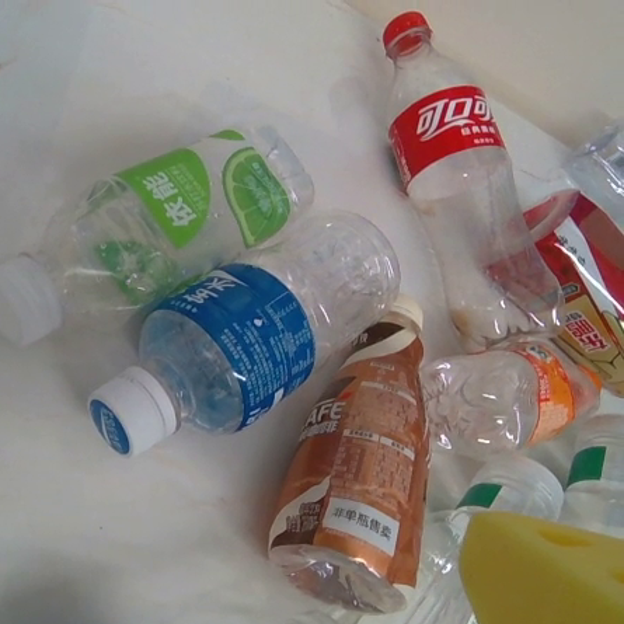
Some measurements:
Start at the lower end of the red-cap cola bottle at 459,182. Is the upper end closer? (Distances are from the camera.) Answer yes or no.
no
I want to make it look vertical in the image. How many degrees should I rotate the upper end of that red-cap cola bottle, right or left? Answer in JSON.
{"turn": "right", "degrees": 20}
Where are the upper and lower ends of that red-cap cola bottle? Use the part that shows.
400,15 and 516,342
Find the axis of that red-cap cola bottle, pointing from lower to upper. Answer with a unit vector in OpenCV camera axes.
[-0.23, -0.94, 0.26]
